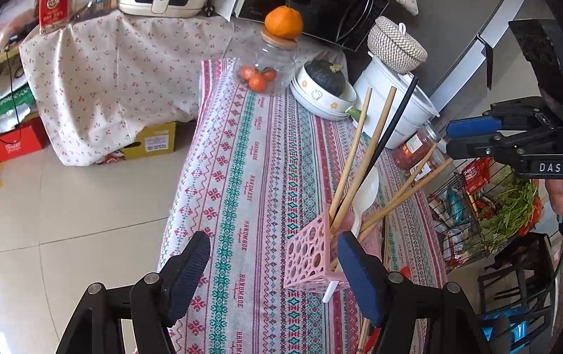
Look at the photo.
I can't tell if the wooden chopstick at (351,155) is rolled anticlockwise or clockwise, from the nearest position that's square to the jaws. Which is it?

clockwise

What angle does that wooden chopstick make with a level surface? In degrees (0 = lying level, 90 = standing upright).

57°

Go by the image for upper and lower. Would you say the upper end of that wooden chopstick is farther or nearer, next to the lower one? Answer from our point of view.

nearer

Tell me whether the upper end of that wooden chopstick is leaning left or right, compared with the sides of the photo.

right

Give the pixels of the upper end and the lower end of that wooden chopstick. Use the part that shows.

(370,87) and (327,222)

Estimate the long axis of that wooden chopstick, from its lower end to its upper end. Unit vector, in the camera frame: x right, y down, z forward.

[0.23, -0.91, -0.34]

